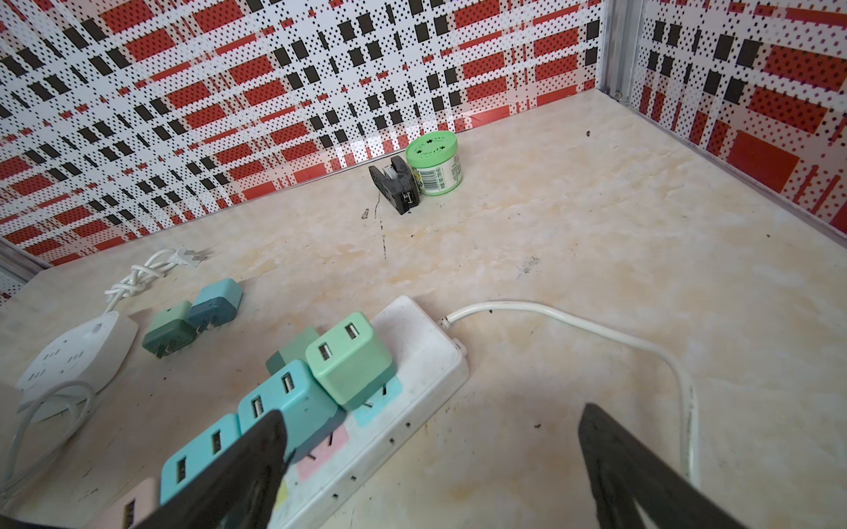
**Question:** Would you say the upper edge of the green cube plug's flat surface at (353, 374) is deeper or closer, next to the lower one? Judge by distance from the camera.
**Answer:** closer

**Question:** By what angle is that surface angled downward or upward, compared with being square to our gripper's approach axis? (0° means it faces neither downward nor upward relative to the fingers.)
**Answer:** 4 degrees downward

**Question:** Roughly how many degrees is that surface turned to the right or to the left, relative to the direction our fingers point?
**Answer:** 32 degrees to the right

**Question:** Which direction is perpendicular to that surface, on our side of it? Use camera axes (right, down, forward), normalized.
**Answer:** x=0.52, y=0.45, z=-0.73

